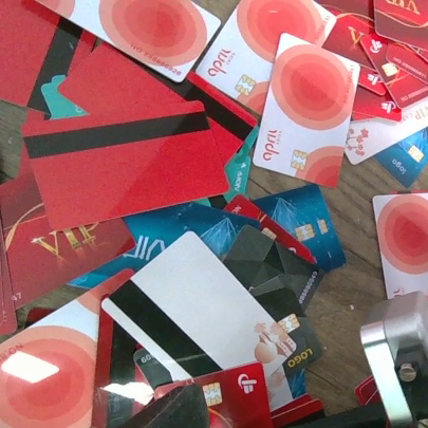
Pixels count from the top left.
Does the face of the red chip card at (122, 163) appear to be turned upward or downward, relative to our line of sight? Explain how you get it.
Normal (right, down, forward): [0.08, -0.26, -0.96]
Result: Upward
